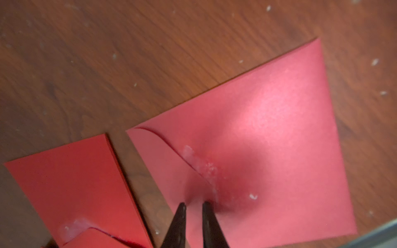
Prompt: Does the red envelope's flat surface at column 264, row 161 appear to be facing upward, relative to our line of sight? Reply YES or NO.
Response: NO

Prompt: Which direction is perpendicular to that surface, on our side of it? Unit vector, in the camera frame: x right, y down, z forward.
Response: [-0.14, 0.29, -0.95]

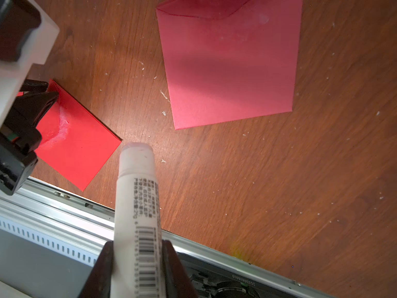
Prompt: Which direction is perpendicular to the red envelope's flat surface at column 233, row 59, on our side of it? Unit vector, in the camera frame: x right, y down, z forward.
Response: [0.06, 0.40, -0.91]

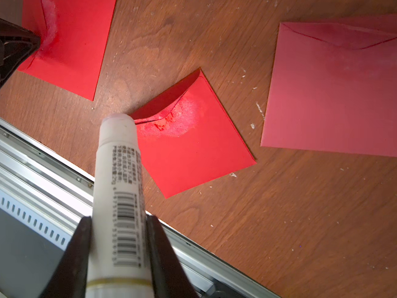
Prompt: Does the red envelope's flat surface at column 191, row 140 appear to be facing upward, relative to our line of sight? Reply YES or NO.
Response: NO

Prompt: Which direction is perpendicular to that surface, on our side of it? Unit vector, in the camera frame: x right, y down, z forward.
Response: [0.04, 0.46, -0.89]

